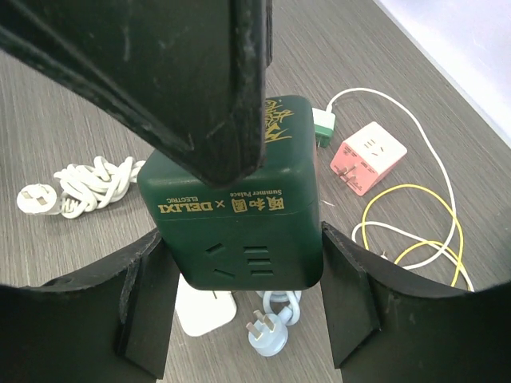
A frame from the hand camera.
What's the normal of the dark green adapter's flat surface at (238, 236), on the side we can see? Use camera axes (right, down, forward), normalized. x=-0.11, y=0.65, z=-0.75
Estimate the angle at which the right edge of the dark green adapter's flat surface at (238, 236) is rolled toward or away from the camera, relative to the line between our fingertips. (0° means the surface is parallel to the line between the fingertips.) 6 degrees toward
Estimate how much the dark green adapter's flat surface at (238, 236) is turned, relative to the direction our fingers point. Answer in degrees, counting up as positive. 9
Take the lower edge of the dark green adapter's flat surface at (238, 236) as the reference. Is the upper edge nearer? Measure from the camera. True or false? true
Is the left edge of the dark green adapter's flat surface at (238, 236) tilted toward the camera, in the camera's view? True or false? false
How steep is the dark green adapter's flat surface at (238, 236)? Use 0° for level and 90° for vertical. 70 degrees
